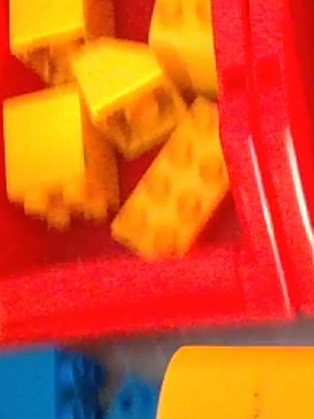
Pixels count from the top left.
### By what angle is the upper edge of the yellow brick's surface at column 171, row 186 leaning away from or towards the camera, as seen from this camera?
20 deg away

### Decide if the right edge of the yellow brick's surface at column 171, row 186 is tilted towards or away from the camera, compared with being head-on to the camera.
towards

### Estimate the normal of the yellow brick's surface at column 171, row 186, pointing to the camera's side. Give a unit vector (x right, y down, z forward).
(-0.40, -0.28, -0.87)

